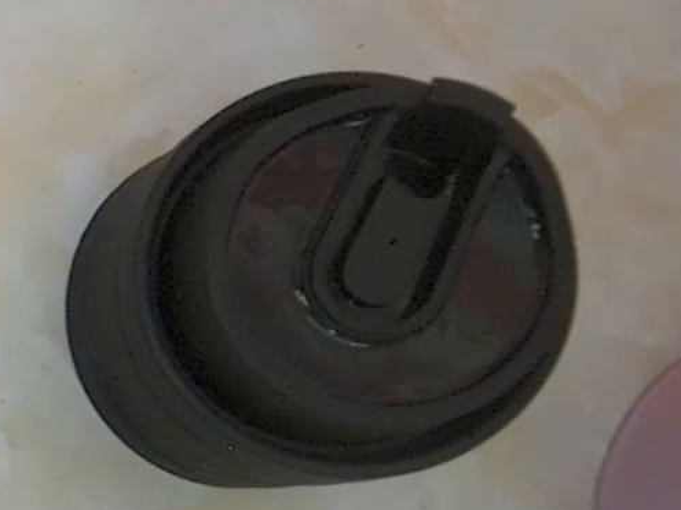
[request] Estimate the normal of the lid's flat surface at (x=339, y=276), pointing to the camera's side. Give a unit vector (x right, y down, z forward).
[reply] (0.49, -0.20, -0.85)
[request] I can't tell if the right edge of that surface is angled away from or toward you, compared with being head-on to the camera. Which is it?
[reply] away from me
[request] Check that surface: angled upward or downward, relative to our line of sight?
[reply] upward
